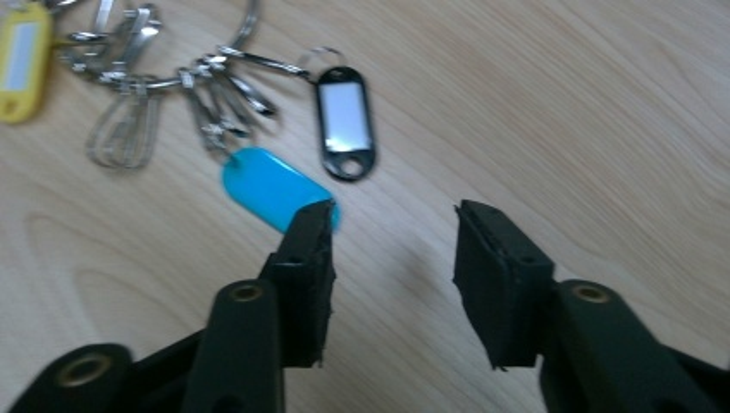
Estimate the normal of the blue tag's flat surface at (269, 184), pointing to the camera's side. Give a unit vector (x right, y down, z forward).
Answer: x=0.03, y=-0.24, z=-0.97
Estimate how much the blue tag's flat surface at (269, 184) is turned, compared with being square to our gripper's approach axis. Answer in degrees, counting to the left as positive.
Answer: -2
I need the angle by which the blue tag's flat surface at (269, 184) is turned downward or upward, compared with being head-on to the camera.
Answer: Up by 17°
